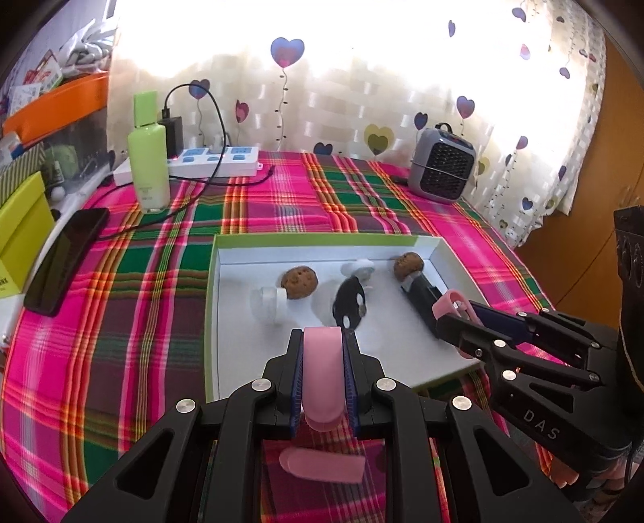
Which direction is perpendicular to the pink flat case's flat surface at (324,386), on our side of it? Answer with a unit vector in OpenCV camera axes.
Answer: (0.02, -0.53, -0.85)
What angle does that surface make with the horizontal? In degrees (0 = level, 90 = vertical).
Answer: 17°
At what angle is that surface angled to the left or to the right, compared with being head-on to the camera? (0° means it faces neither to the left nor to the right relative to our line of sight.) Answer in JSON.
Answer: {"direction": "right", "degrees": 1}
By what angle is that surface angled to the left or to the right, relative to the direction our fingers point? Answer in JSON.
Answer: {"direction": "none", "degrees": 0}
